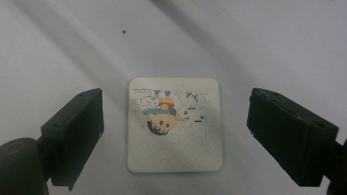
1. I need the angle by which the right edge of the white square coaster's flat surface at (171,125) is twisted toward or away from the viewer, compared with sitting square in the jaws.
Away by 2°
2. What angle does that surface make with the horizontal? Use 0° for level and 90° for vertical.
1°
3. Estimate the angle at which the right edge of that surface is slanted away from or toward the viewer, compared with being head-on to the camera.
Away by 7°
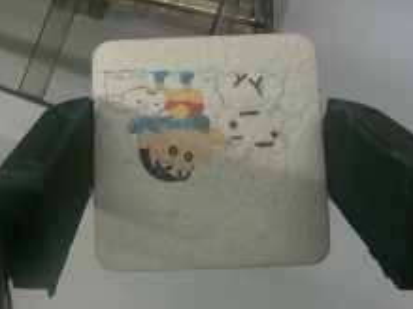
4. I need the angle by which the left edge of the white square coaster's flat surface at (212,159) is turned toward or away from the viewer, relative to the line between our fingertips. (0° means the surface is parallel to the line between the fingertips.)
Away by 2°
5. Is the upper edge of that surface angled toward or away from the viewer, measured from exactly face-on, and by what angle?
Toward by 4°
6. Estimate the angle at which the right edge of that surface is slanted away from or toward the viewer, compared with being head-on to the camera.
Away by 5°
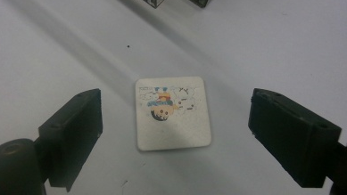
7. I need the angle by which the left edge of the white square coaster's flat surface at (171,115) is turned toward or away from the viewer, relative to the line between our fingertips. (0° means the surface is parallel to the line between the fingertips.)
Toward by 2°
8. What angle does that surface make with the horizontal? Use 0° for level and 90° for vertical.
1°
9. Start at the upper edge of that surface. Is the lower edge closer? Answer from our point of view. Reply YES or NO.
YES
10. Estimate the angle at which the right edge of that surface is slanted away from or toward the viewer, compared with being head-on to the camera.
Away by 7°
